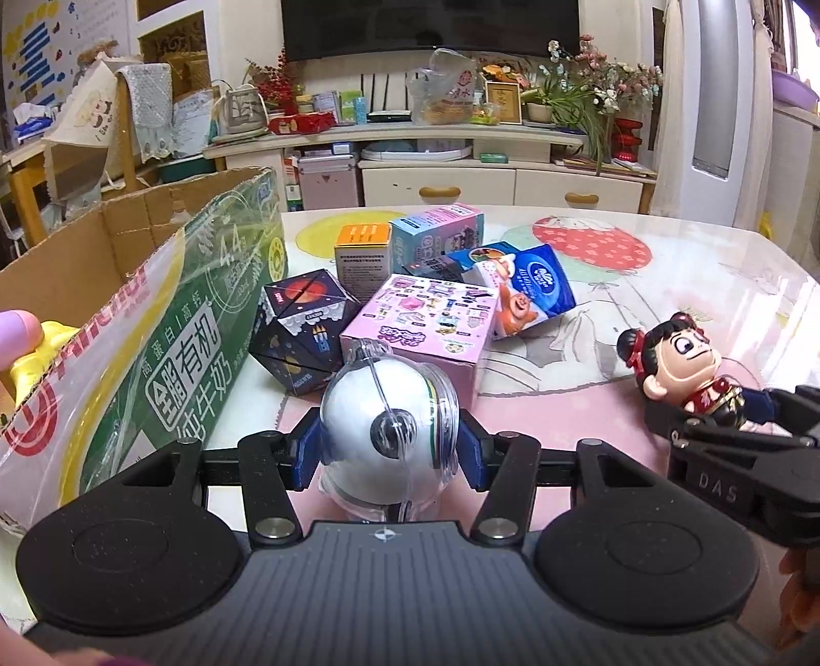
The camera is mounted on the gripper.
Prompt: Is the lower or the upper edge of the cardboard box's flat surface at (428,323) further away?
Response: the upper edge

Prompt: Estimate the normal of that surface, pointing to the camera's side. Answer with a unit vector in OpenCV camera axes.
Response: [-0.02, -0.76, -0.65]

